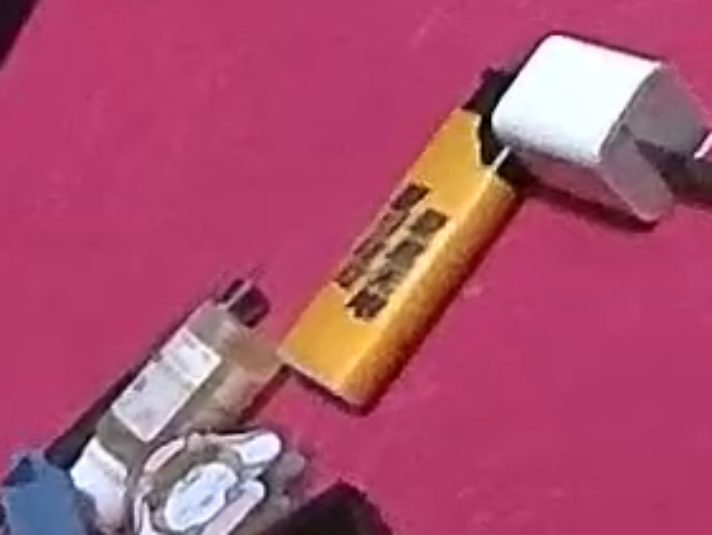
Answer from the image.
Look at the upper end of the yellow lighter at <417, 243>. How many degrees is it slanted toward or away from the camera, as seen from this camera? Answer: away by 8°
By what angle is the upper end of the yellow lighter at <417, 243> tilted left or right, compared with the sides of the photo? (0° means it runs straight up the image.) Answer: right by 33°
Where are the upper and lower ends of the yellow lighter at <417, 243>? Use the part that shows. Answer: <514, 92> and <319, 391>
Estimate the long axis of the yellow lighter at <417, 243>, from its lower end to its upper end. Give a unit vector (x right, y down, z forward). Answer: [0.54, -0.84, 0.10]
